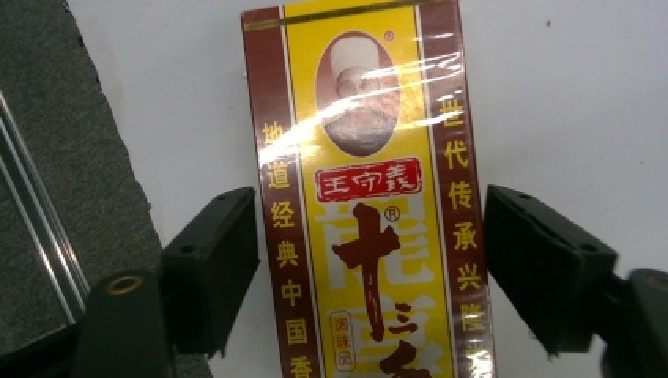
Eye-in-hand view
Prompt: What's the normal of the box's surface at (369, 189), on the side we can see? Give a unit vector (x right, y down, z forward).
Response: (-0.08, 0.02, -1.00)

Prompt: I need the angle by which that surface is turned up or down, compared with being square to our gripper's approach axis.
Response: 16 deg up

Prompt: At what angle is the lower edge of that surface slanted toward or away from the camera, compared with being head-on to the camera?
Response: 1 deg away

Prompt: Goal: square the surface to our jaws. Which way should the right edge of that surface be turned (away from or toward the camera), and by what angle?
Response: Turn it 4 deg away from the camera

